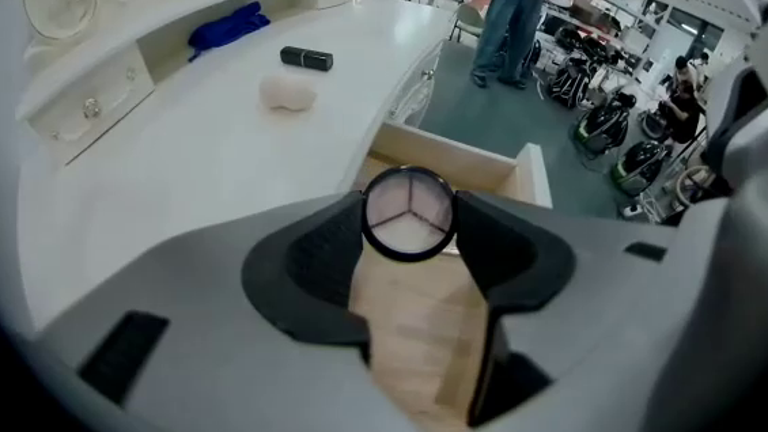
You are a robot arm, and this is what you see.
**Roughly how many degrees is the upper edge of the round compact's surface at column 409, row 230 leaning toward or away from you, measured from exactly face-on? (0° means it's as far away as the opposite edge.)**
toward by 9 deg

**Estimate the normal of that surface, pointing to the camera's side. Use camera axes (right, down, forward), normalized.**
(-0.12, 0.09, -0.99)

